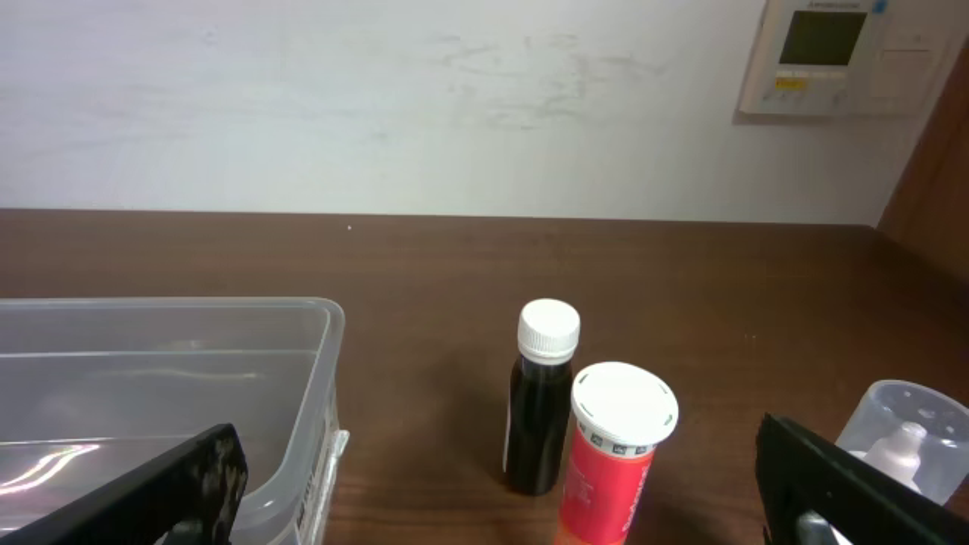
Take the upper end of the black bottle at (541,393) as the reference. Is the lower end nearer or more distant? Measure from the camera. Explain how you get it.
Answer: Ends: lower (529,494); upper (551,300)
Axis, upper to lower (right, down, forward): [-0.04, 0.90, 0.44]
Result: More distant.
